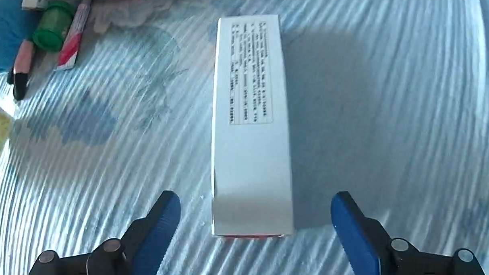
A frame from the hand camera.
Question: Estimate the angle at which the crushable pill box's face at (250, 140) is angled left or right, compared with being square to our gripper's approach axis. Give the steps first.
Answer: Normal (right, down, forward): (-0.10, -0.27, -0.96)
Fingers: (0.04, -0.29, 0.96)
Result: left by 4 degrees

